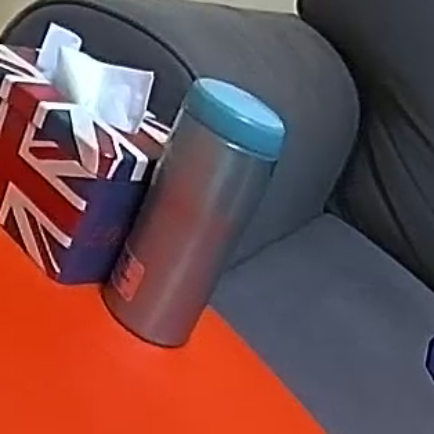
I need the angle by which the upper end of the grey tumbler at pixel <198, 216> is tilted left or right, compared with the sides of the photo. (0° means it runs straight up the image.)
24° right
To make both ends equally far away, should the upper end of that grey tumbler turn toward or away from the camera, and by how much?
turn it 21° away from the camera
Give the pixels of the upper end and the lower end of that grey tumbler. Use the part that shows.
<249, 93> and <139, 336>
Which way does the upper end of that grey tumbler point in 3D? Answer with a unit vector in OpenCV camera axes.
(0.44, -0.83, -0.34)
